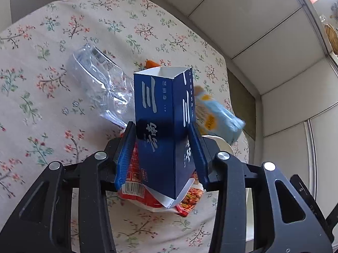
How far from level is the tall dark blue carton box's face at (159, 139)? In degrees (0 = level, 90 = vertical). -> 70°.
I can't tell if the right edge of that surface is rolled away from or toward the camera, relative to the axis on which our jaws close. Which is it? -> Toward.
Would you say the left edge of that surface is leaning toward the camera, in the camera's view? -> No.
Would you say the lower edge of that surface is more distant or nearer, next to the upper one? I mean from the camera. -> More distant.
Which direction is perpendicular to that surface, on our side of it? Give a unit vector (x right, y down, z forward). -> [-0.42, 0.37, -0.83]
